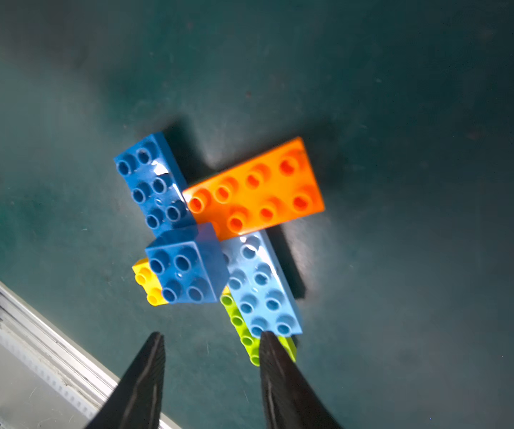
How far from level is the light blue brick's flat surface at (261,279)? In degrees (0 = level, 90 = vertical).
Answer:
3 degrees.
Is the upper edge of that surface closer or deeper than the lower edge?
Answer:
Closer.
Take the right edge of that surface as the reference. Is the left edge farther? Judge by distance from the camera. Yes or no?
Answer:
Yes.
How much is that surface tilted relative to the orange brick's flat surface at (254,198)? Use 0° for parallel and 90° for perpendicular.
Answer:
5 degrees.
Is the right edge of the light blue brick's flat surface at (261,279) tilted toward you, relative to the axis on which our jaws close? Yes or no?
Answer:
Yes.
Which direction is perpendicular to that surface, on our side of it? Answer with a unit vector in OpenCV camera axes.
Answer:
[-0.11, 0.39, -0.91]
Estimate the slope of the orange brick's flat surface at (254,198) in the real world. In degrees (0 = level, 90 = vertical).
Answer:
3 degrees.
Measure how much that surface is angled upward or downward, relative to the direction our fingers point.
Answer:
Up by 6 degrees.
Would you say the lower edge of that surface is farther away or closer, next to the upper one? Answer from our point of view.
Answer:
Farther away.
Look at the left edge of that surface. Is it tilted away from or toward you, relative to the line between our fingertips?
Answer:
Away.
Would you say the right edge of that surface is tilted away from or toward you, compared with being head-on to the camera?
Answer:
Toward.
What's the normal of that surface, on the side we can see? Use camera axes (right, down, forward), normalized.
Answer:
[-0.18, 0.33, -0.93]
